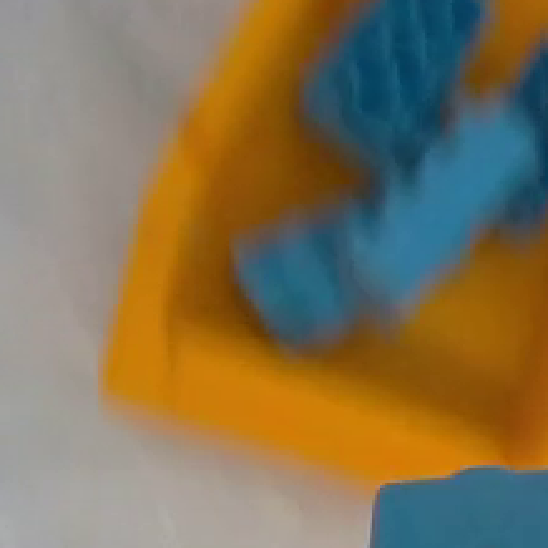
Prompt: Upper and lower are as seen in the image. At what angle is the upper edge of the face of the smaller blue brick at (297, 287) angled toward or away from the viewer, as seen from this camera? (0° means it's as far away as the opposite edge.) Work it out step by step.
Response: Normal (right, down, forward): x=0.01, y=-0.31, z=-0.95
Result: away by 18 degrees

